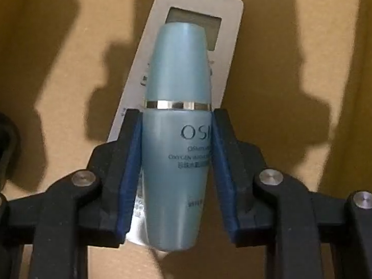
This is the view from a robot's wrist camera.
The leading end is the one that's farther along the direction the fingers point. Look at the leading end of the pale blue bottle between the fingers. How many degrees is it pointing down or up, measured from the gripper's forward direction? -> up by 61 degrees
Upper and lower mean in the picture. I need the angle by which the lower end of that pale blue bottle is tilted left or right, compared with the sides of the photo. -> left by 3 degrees
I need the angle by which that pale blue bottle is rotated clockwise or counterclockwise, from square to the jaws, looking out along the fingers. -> clockwise by 4 degrees
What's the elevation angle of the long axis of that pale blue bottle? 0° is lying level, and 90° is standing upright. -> 1 degree
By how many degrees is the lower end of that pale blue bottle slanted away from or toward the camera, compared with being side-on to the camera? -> away from the camera by 5 degrees
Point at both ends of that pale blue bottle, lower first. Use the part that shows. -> (170,251) and (184,22)
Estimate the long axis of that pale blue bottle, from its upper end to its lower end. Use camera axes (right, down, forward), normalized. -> [-0.05, 1.00, 0.08]
